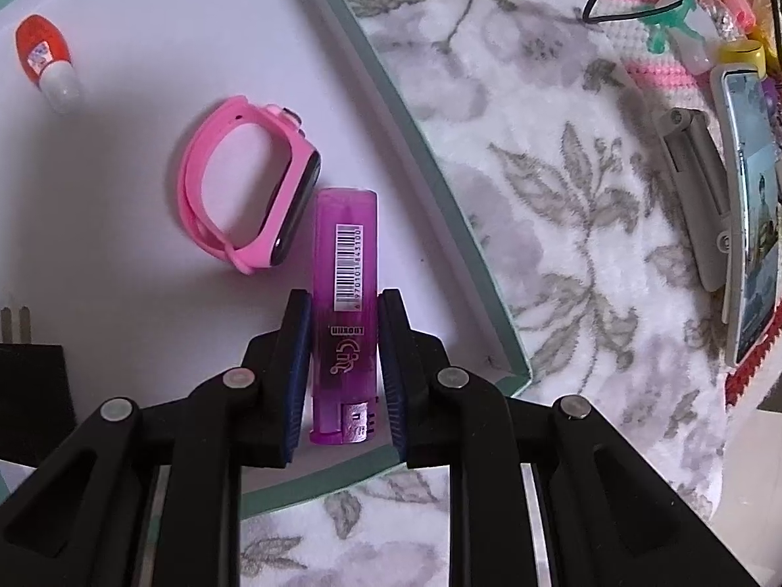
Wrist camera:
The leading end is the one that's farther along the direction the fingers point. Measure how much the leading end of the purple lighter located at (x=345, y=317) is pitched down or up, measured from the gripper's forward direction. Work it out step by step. Ends: upper (x=346, y=188); lower (x=345, y=445)
Axis, lower to upper (right, down, forward): x=-0.01, y=-1.00, z=0.00
Fingers: x=-0.12, y=-0.48, z=0.87
Result: up by 61 degrees
